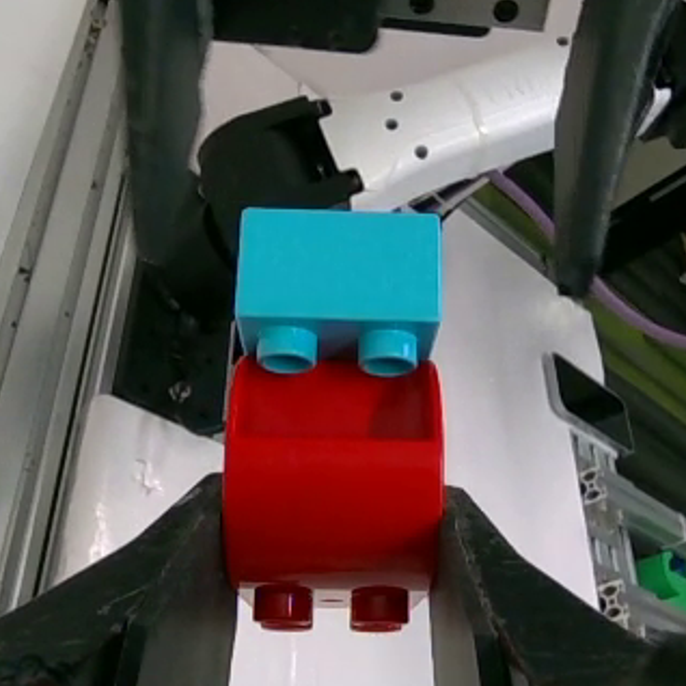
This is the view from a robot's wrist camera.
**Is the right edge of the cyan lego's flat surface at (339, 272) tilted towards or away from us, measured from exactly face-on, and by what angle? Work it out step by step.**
Normal (right, down, forward): x=-0.01, y=-0.23, z=-0.97
Result: towards by 1 deg

